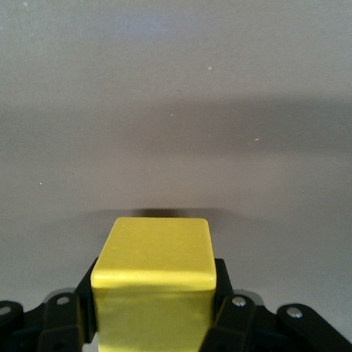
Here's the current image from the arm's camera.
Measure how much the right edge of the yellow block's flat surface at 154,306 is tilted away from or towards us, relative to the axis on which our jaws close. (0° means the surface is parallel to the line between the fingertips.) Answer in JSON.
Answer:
{"direction": "towards", "degrees": 2}
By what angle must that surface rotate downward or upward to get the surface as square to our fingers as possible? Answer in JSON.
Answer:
{"turn": "up", "degrees": 11}
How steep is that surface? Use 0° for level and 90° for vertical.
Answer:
2°
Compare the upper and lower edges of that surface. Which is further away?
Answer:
Lower
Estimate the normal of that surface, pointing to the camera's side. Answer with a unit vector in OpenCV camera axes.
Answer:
[-0.03, 0.34, -0.94]
